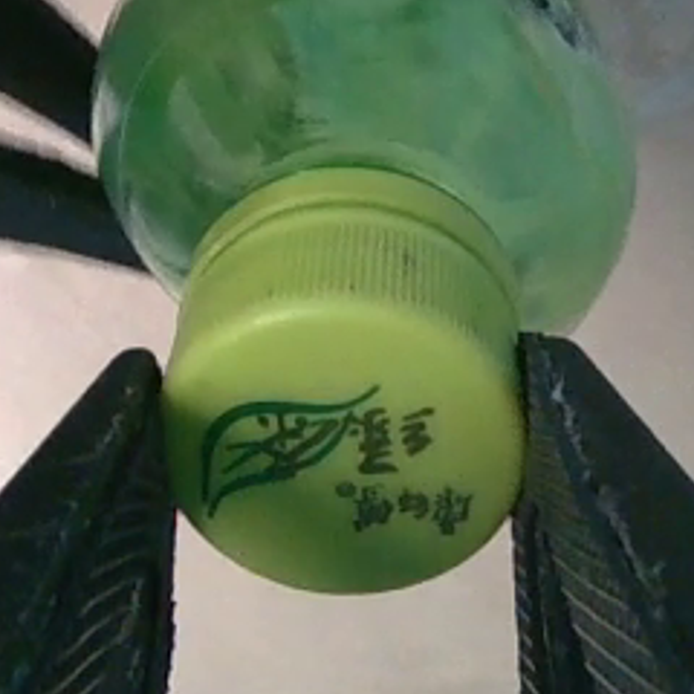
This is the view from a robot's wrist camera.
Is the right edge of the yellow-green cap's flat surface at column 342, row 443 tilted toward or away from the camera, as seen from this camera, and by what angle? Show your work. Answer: Normal (right, down, forward): (-0.03, 0.53, -0.85)
Result: Toward the camera by 3°.
